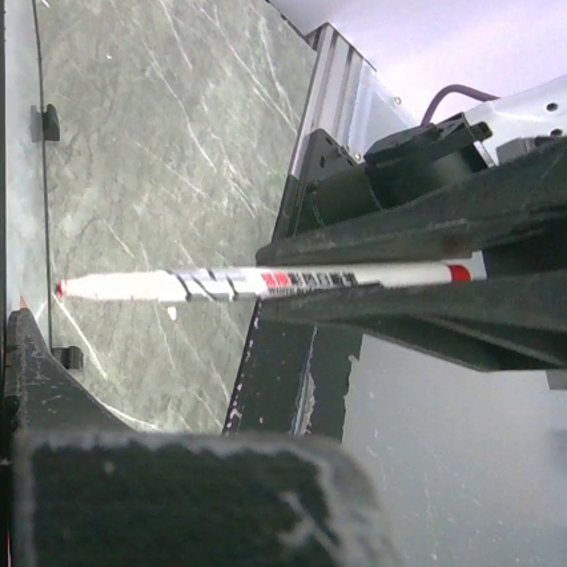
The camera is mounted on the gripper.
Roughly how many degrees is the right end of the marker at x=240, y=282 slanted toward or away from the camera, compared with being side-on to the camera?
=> 24 deg away
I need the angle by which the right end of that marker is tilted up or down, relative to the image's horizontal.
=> 3 deg up
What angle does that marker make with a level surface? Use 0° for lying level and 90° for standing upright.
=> 28 deg
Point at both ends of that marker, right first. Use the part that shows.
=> x=470, y=271 and x=56, y=291
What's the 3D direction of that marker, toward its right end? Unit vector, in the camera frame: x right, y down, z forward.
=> (0.90, -0.06, 0.43)
